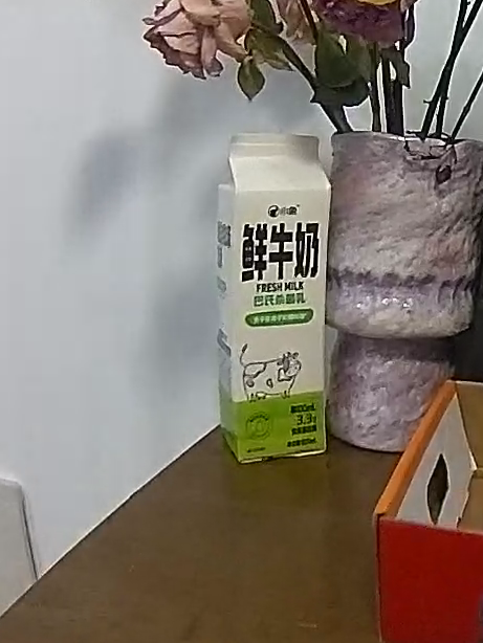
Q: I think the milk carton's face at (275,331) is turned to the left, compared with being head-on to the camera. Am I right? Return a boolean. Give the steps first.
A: Normal (right, down, forward): (0.19, 0.20, -0.96)
Result: False
